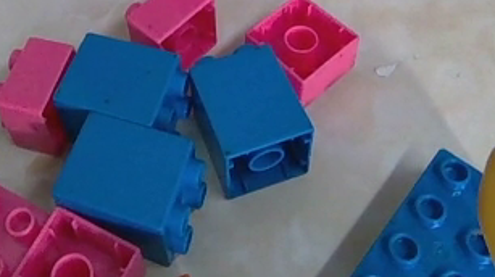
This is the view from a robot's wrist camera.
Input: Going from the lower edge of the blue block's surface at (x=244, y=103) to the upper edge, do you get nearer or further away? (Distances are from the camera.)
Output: Further away.
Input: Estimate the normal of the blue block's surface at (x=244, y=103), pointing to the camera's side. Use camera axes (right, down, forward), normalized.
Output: [0.02, -0.49, -0.87]
